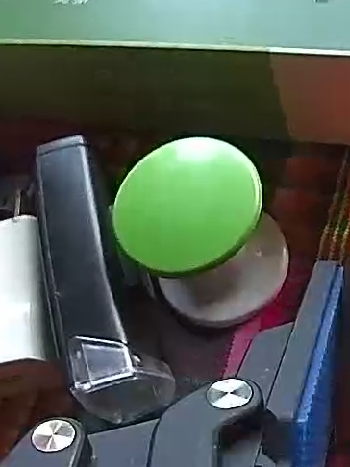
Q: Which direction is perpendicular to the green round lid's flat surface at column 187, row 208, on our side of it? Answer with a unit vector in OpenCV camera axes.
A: [-0.34, -0.46, -0.82]
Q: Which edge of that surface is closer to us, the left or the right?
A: right
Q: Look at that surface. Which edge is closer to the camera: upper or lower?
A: lower
